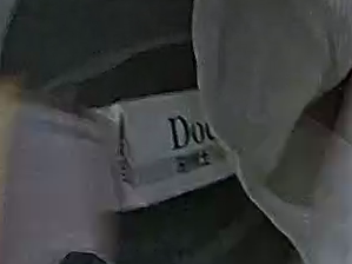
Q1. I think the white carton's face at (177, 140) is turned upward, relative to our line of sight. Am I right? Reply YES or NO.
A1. YES

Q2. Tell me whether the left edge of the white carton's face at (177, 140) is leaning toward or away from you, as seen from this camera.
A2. Toward me

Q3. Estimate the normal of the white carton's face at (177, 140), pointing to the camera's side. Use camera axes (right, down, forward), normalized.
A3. (0.57, -0.18, -0.80)

